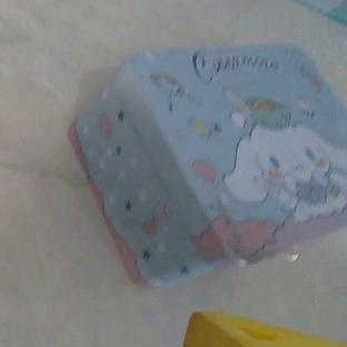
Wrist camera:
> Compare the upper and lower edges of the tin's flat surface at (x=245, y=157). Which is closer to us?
The lower edge
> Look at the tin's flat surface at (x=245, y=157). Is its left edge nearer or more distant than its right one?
Nearer
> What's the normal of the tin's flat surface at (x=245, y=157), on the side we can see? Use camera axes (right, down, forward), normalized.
[0.62, -0.44, -0.65]
